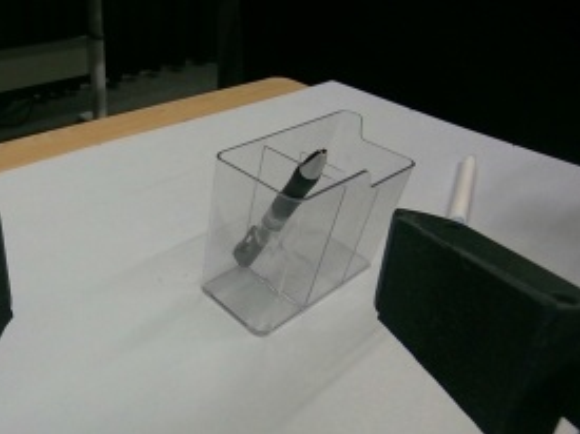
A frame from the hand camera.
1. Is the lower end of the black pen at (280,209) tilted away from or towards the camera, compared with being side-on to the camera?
Away from the camera
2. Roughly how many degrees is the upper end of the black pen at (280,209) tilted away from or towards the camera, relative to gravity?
13 degrees towards the camera
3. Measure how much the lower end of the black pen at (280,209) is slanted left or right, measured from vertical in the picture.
38 degrees left
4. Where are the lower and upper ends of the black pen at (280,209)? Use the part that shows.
(238,263) and (326,150)
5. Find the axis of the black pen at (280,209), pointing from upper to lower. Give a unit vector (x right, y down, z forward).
(-0.46, 0.58, 0.67)
